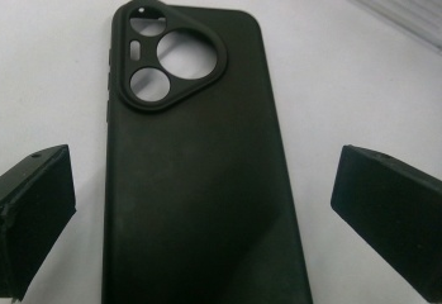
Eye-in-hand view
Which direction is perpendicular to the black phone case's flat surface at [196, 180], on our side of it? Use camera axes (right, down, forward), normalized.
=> (0.26, -0.32, -0.91)
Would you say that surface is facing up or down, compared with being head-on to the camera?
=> Up.
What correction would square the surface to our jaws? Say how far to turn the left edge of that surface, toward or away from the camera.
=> Turn it away from the camera by 6°.
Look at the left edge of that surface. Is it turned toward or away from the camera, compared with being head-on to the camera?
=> Toward the camera.
